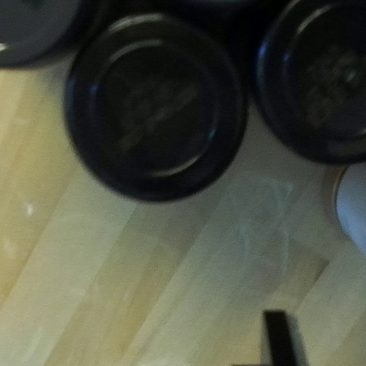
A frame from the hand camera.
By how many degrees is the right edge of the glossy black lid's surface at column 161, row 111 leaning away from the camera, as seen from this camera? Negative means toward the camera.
0

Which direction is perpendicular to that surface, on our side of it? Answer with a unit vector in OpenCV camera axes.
x=0.04, y=0.19, z=-0.98

